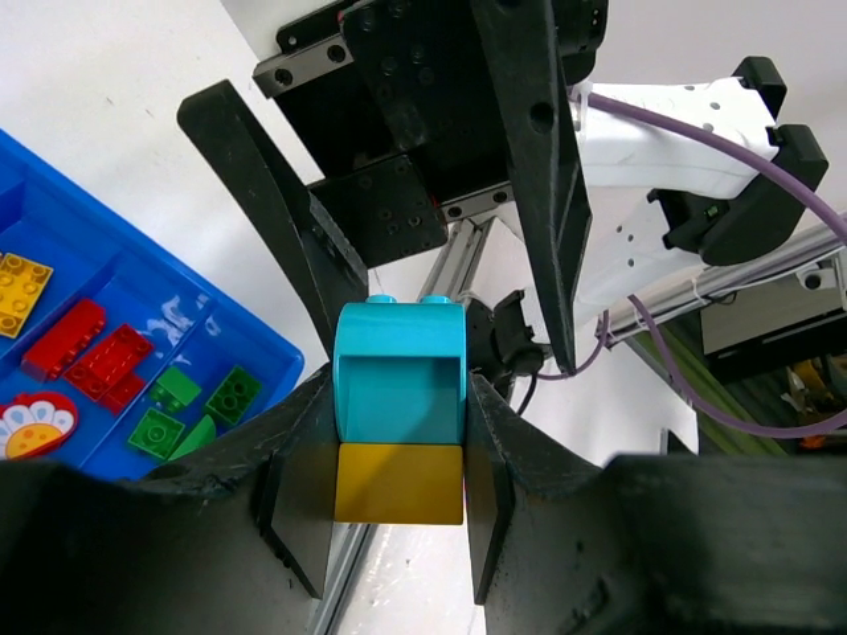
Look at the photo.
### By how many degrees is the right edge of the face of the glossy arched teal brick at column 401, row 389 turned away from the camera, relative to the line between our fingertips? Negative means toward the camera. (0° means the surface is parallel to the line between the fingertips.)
-2

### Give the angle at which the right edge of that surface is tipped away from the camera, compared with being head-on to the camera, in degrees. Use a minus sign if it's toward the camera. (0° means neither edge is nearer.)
-5

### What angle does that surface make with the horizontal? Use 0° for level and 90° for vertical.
47 degrees

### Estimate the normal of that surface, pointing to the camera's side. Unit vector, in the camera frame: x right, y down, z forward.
[-0.04, -0.09, -1.00]

